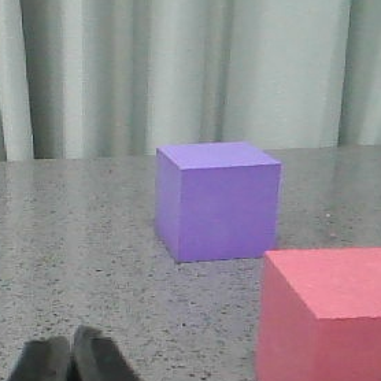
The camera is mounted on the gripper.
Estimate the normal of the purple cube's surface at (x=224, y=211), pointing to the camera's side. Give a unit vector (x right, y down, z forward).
[0.27, 0.31, -0.91]
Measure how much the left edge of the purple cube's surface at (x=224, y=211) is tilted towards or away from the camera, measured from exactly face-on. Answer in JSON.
{"direction": "towards", "degrees": 19}
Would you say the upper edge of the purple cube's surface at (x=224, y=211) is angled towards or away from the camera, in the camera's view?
Towards.
